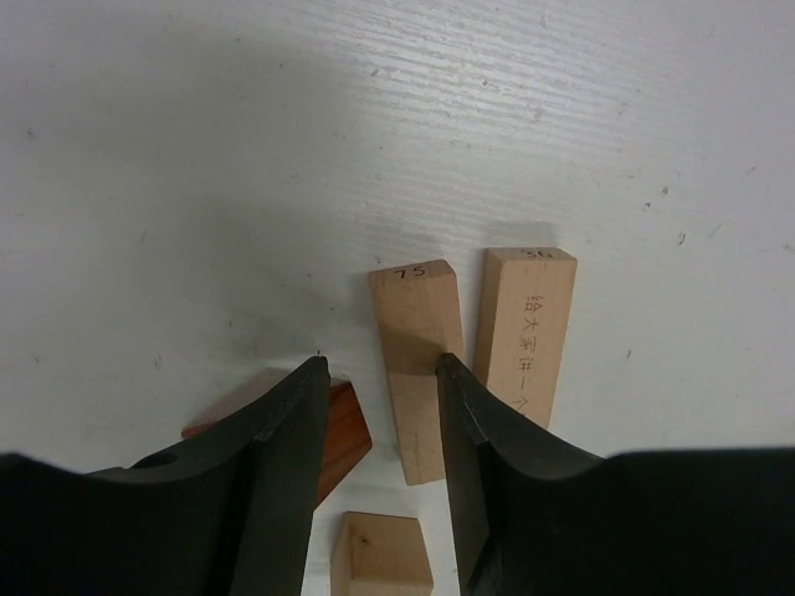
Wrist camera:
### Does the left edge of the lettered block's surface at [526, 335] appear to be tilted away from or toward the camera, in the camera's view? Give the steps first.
Normal (right, down, forward): [0.07, 0.36, -0.93]
Result: Toward the camera.

